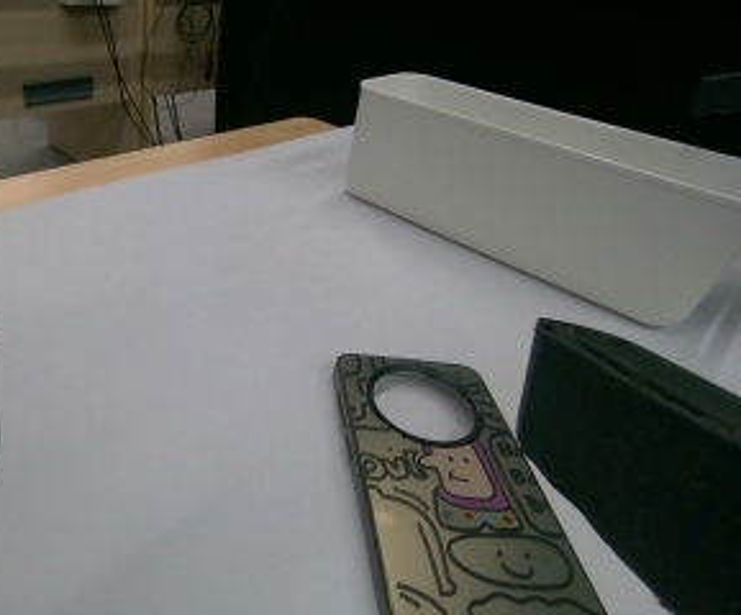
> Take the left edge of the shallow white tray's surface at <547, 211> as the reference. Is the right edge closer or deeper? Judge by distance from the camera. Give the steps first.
Normal (right, down, forward): x=-0.53, y=0.41, z=-0.74
Result: Closer.
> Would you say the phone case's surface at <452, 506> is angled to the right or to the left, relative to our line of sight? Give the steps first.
Normal (right, down, forward): x=0.24, y=-0.82, z=-0.52
Result: Right.
